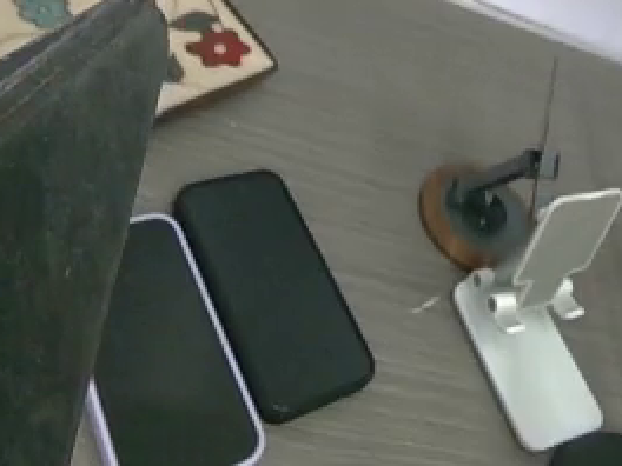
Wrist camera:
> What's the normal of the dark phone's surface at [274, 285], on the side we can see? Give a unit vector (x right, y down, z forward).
x=0.34, y=-0.58, z=-0.74
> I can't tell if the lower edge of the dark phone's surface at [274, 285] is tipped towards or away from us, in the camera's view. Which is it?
Towards
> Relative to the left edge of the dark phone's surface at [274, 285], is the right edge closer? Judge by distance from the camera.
Nope
